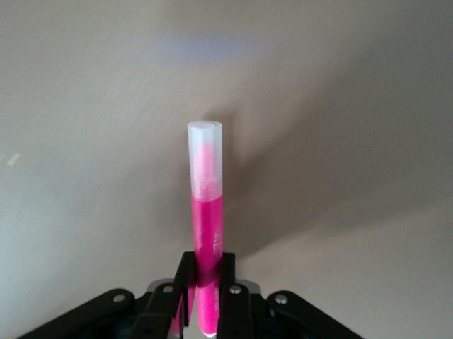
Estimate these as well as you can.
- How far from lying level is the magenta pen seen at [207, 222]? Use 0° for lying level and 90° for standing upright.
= 9°
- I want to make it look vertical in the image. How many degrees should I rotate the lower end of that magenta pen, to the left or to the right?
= turn it 1° left
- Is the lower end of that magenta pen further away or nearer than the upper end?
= further away
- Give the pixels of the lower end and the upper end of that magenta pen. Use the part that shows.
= [209, 337] and [205, 121]
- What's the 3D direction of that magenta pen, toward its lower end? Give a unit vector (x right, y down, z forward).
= [-0.01, 0.97, 0.26]
